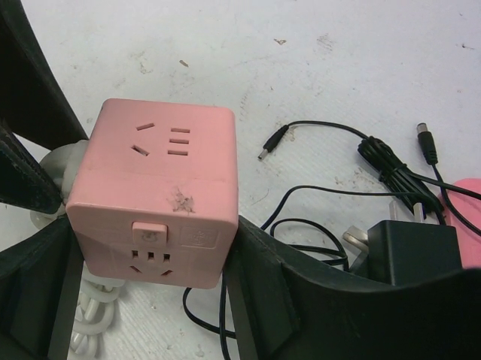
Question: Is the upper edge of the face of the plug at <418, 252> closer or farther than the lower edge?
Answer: Farther

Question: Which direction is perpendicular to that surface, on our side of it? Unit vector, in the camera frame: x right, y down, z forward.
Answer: [0.01, -0.40, -0.92]

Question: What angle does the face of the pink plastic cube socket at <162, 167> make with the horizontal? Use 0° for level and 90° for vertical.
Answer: 23 degrees

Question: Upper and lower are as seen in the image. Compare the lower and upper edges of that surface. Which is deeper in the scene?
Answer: Upper

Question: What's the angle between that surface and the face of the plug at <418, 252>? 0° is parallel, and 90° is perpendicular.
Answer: 20 degrees

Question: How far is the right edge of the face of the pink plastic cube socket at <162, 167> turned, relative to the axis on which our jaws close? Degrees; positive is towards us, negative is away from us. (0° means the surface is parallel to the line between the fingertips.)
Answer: 0

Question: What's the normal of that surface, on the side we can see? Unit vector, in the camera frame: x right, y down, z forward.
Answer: [0.18, -0.64, -0.75]

